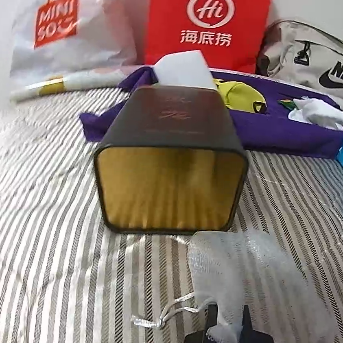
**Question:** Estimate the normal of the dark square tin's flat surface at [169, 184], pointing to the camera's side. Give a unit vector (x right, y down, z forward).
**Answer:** x=-0.03, y=0.56, z=-0.83

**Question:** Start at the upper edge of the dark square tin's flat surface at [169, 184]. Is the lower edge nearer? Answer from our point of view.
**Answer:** no

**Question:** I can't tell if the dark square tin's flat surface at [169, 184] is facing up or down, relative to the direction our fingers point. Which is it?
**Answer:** down

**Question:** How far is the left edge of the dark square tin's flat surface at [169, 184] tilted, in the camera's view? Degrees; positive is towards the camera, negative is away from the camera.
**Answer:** -2

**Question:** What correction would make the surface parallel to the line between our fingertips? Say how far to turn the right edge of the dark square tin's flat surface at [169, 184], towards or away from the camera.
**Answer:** turn it towards the camera by 7°

